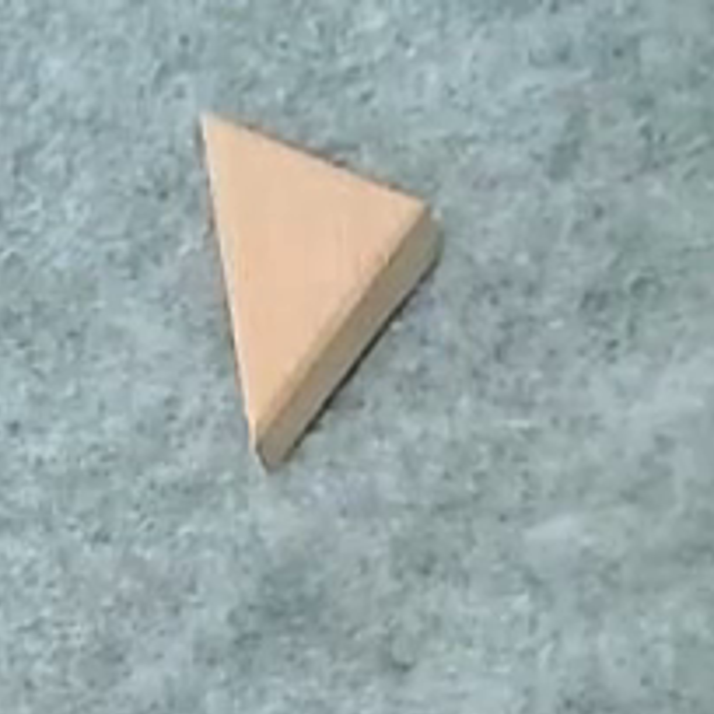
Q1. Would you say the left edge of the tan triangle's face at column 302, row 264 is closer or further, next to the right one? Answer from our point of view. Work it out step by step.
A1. Normal (right, down, forward): [-0.29, -0.50, -0.82]
Result: Further.

